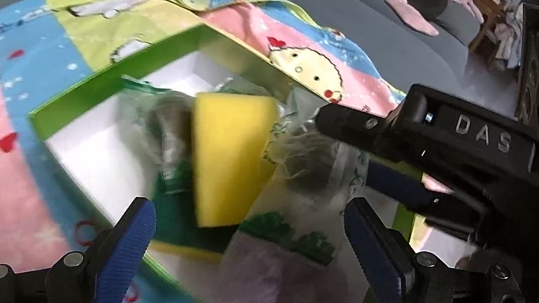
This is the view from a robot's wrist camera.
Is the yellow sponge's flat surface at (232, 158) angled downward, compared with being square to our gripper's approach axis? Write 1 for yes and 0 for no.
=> 0
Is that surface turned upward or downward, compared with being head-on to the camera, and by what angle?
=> Upward by 12°.
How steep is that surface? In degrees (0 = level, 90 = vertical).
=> 23°.
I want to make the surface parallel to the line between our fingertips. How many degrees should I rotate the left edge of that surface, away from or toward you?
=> Turn it away from me by 15°.
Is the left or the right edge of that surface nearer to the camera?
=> The left edge.
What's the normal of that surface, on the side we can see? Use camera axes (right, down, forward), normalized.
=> [0.34, -0.23, -0.91]
